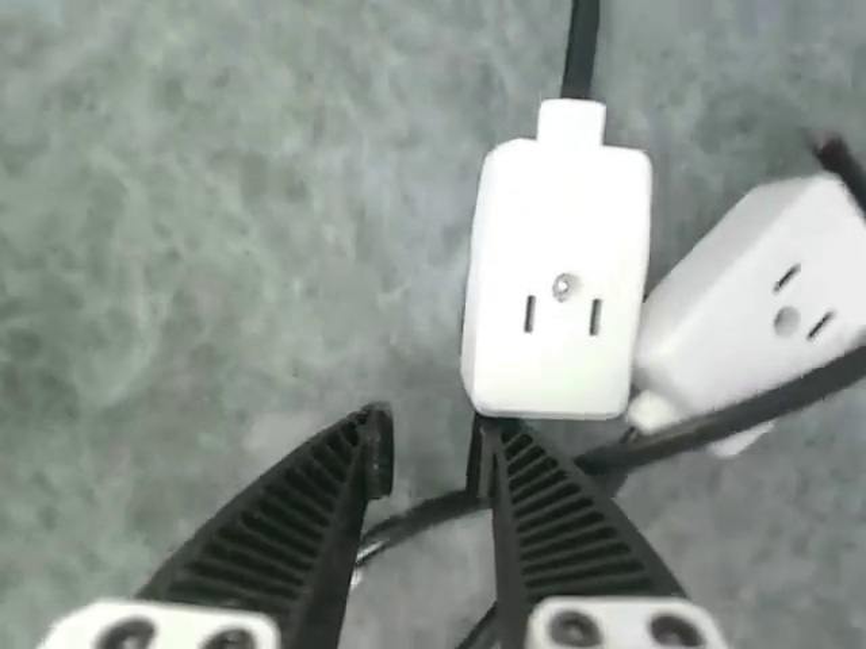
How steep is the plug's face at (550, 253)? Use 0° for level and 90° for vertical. 6 degrees
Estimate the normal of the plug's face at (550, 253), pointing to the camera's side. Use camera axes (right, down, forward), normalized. x=0.06, y=0.10, z=-0.99
